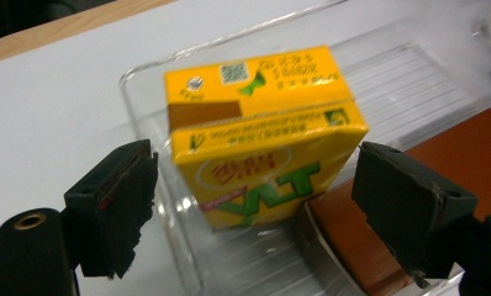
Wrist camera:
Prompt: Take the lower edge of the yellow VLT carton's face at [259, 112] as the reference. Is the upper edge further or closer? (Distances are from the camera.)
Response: further

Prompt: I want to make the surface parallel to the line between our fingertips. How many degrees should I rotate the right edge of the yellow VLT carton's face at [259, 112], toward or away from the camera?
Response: turn it away from the camera by 3 degrees

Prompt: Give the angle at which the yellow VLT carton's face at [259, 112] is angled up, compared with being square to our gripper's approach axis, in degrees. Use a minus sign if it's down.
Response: 45

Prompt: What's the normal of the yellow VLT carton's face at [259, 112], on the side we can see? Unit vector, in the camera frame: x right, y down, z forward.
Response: [-0.01, -0.44, -0.90]

